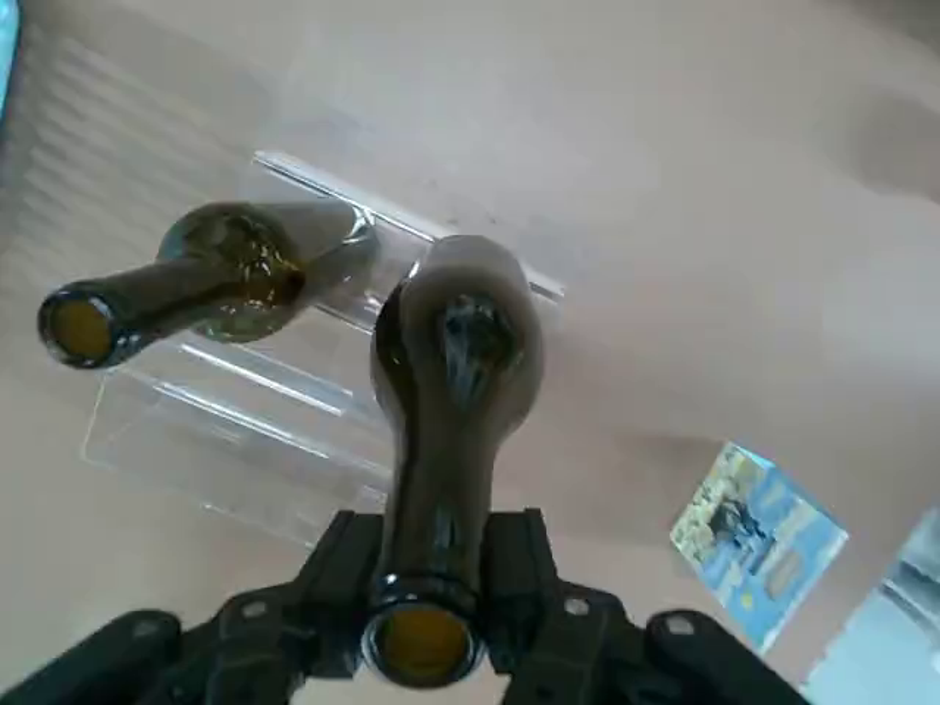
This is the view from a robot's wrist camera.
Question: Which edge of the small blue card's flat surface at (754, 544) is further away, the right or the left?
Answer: Left.

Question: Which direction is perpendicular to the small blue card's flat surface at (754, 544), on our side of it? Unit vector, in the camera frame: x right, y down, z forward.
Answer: x=-0.89, y=-0.39, z=-0.25

